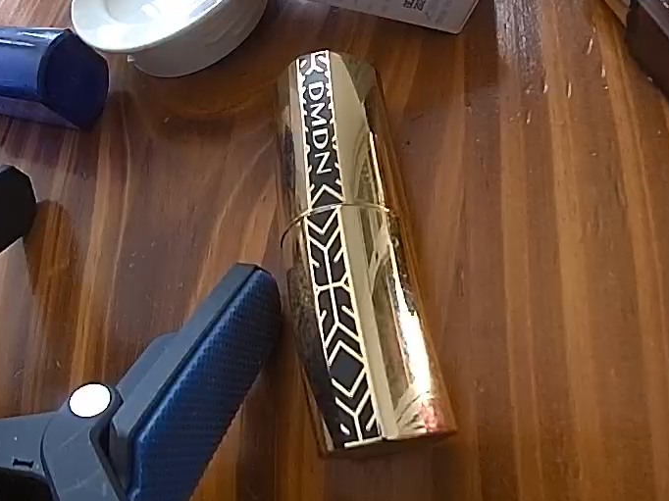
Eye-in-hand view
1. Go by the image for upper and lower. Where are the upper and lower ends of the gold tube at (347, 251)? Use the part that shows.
(316, 51) and (393, 447)
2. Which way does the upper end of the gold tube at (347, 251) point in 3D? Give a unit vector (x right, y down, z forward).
x=-0.15, y=-0.90, z=0.42
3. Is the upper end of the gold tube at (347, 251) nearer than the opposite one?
No
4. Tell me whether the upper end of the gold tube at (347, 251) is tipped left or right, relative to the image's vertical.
Left
